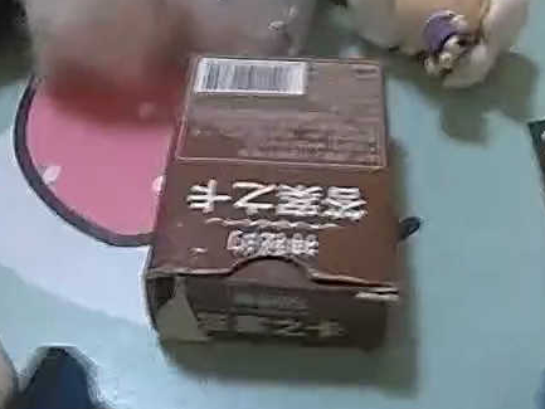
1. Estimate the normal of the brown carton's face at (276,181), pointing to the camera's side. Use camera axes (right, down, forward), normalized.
(-0.01, -0.64, -0.77)
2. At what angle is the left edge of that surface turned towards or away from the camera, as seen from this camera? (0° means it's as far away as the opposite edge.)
0°
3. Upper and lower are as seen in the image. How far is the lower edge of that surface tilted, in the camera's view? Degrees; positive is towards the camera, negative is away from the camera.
42
